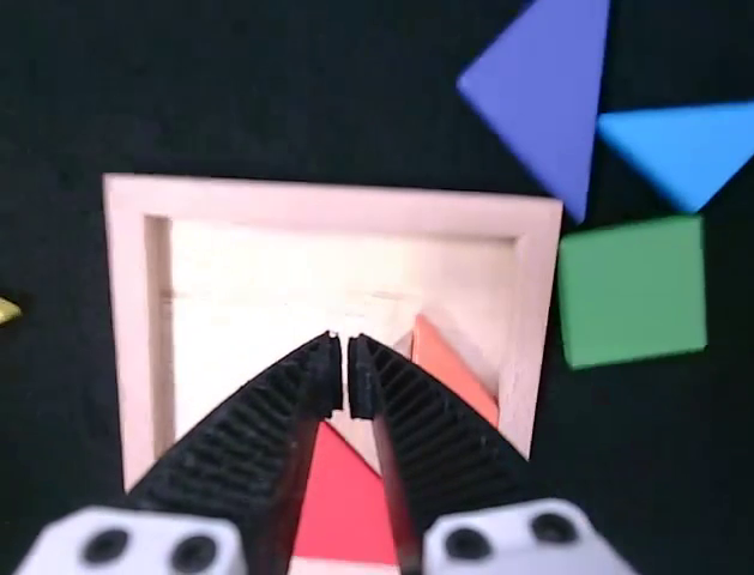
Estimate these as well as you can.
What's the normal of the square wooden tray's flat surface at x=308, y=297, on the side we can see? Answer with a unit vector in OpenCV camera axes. x=-0.10, y=0.24, z=-0.97
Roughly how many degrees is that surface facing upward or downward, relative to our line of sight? downward by 15°
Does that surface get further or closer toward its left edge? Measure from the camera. further
